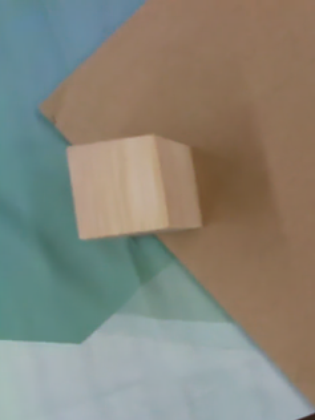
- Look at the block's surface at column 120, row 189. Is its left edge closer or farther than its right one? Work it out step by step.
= Normal (right, down, forward): x=-0.40, y=-0.04, z=-0.91
Result: Farther
